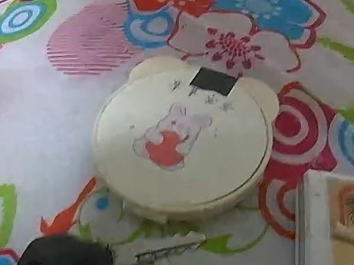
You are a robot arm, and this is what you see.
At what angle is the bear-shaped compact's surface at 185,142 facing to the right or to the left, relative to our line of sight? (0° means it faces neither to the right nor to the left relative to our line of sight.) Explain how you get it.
Normal (right, down, forward): [-0.03, -0.55, -0.83]
Result: To the left by 1°
